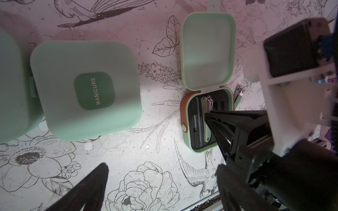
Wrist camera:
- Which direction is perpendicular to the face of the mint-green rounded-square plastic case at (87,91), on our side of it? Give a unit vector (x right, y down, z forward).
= (0.39, 0.16, -0.91)
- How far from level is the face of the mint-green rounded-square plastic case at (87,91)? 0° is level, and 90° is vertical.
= 0°.
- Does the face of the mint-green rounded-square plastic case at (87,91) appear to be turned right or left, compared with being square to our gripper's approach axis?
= Right.
